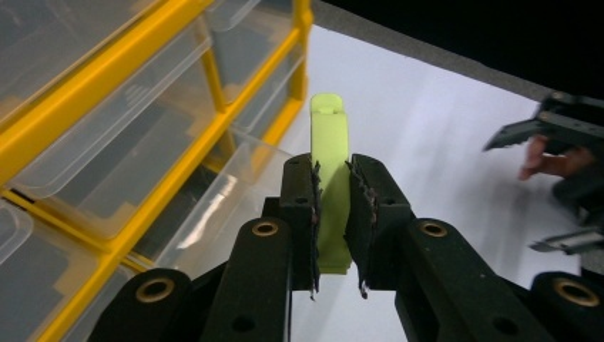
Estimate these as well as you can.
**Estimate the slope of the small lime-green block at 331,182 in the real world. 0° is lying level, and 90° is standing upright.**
21 deg

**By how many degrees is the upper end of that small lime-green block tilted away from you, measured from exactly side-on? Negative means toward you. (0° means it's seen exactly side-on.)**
7

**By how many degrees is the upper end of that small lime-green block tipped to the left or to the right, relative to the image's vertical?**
2 deg left

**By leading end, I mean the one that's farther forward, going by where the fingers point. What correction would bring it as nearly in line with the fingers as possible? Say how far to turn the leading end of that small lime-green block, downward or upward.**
turn it 64 deg down

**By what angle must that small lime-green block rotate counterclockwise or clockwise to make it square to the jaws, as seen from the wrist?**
turn it 1 deg CW

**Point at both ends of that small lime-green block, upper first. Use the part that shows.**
328,92 and 335,274

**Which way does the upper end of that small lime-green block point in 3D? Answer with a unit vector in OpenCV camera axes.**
[-0.02, -0.99, 0.15]

